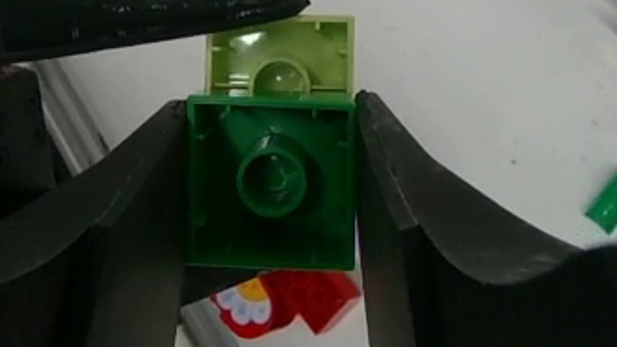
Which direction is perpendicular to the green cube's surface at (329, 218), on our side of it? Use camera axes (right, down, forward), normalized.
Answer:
(-0.04, 0.06, -1.00)
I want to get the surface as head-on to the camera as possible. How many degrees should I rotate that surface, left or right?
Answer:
0°
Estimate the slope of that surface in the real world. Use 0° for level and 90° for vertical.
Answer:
27°
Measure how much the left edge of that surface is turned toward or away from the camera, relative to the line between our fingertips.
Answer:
away by 2°
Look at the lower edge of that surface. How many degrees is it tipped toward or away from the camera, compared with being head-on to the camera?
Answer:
away by 7°
